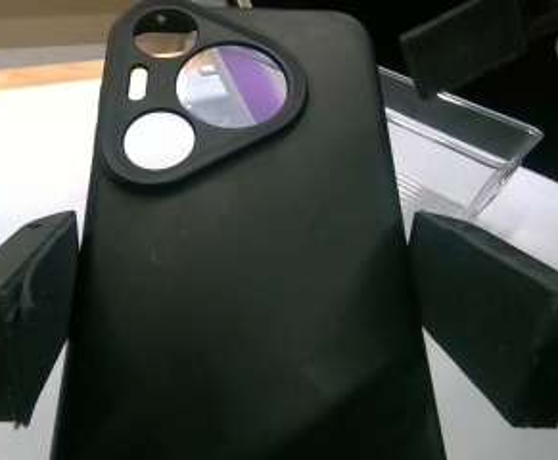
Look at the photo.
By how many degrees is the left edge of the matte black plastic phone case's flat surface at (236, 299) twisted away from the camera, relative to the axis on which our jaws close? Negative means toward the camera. 0
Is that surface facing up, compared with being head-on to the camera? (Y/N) Y
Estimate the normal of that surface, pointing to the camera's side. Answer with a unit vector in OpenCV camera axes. (0.18, -0.35, -0.92)
